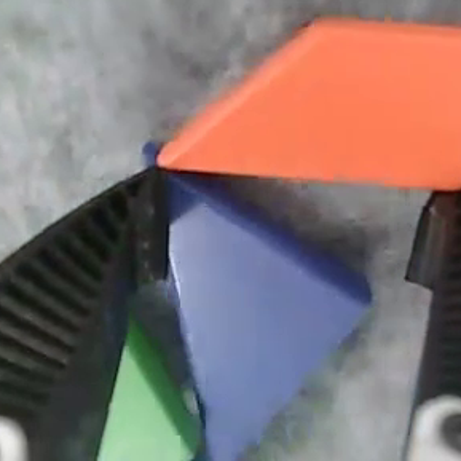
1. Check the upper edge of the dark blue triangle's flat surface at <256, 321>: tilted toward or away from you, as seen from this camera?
Toward.
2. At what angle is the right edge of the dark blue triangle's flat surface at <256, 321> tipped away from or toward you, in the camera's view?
Toward by 3°.
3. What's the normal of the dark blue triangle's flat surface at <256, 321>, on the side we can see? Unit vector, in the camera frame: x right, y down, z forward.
(-0.07, 0.50, -0.86)
